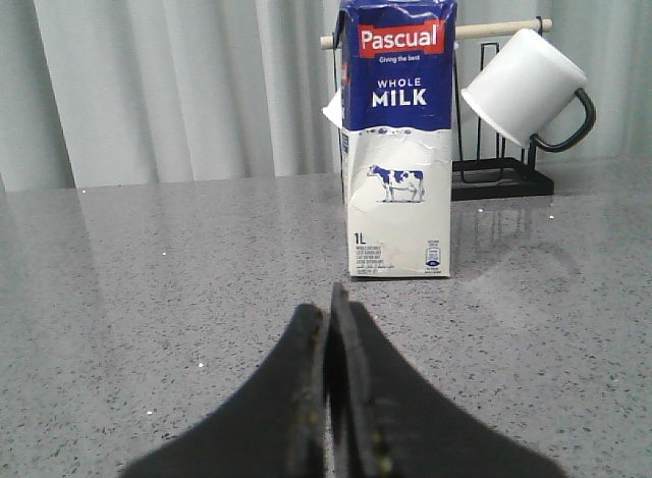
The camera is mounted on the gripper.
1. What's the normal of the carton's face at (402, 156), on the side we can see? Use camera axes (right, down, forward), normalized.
x=-0.17, y=0.33, z=-0.93
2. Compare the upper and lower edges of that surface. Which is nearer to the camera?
upper
